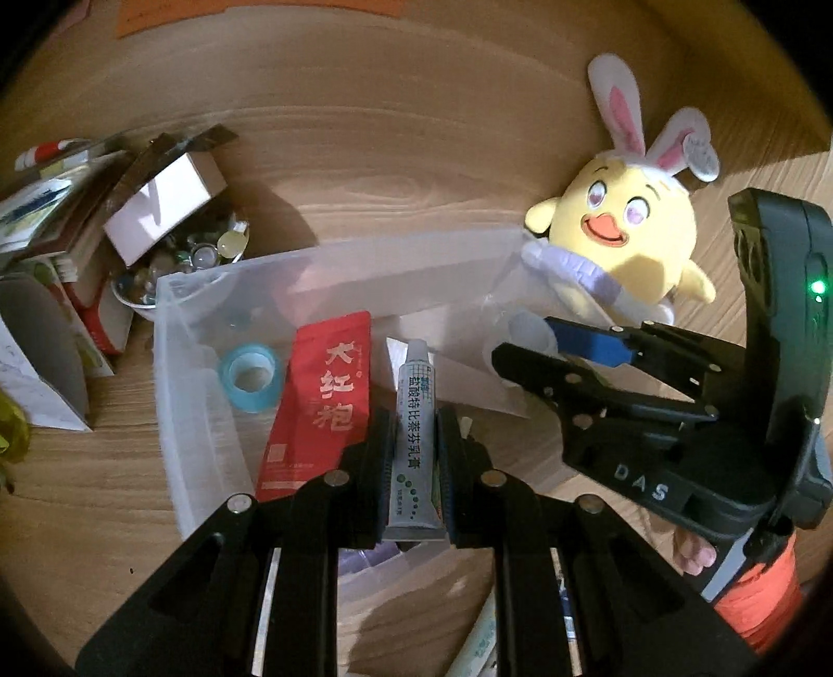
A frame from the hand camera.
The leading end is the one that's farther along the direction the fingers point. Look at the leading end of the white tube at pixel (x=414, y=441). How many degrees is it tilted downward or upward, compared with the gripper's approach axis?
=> up by 24 degrees
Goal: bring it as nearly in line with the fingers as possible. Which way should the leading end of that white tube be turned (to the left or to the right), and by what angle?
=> turn it left by 2 degrees
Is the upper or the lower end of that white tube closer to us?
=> lower
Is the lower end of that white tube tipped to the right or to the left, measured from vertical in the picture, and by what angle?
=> left by 2 degrees
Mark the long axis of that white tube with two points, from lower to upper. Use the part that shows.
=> (x=411, y=541) and (x=418, y=339)
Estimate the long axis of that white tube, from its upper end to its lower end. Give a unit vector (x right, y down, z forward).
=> x=-0.02, y=0.63, z=-0.77
